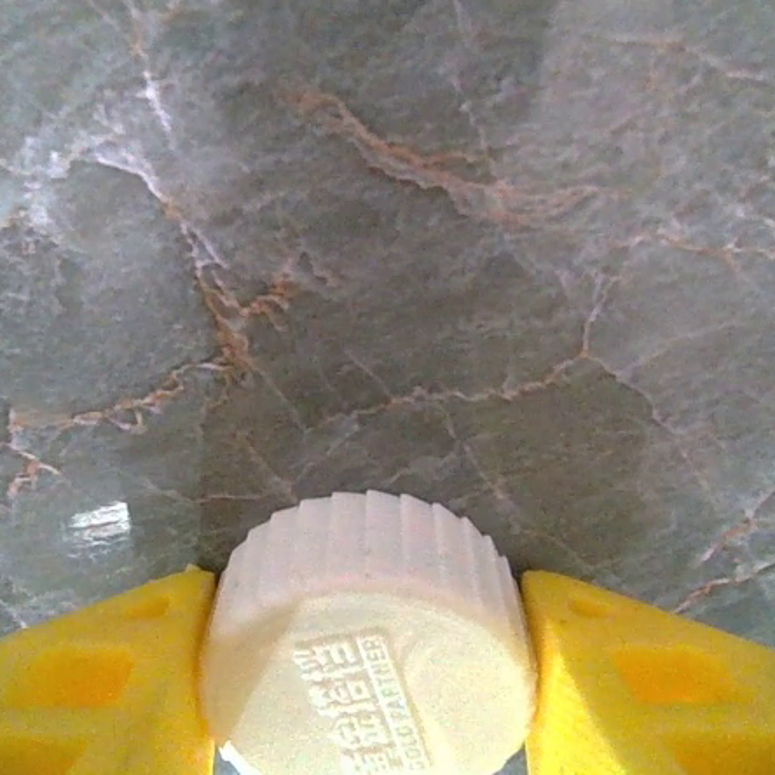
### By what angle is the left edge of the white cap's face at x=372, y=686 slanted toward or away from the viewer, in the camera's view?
away by 1°

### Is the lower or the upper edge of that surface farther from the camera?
lower

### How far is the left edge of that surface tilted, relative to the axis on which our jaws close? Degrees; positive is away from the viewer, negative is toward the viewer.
1

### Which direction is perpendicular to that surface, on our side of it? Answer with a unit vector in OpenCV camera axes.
[0.00, 0.45, -0.89]

